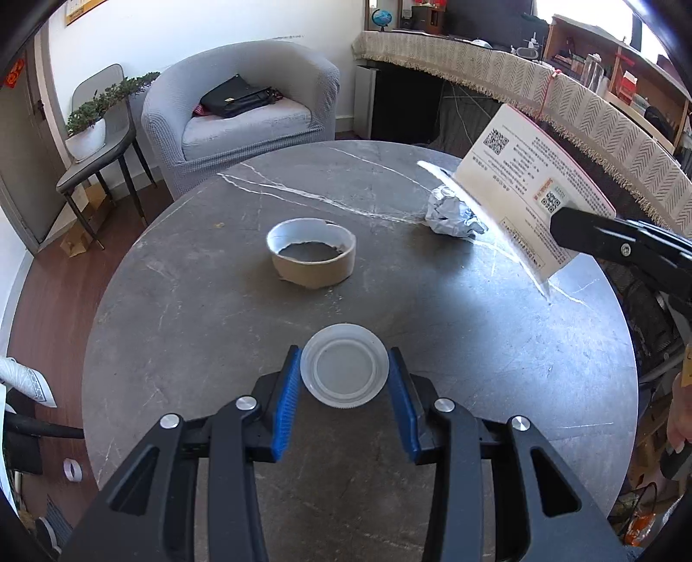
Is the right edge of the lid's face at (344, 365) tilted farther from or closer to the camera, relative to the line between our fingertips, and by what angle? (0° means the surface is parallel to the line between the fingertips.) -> 5° farther.
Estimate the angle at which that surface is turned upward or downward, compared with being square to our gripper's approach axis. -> 40° up.
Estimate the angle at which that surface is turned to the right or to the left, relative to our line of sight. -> 5° right.
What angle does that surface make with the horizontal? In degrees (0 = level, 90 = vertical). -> 11°.
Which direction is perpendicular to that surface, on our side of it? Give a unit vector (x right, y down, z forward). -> x=0.10, y=-0.44, z=-0.89
